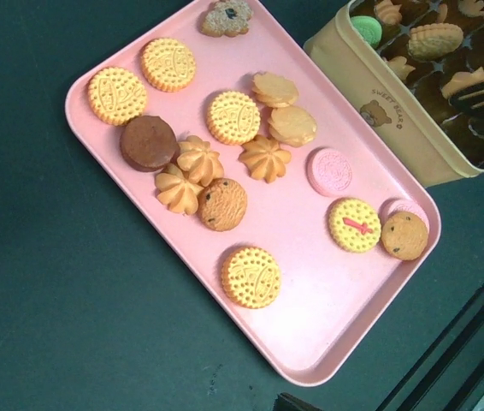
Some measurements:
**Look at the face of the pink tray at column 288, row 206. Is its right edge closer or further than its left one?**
Further.

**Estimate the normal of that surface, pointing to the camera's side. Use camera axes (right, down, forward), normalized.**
(0.47, -0.20, -0.86)

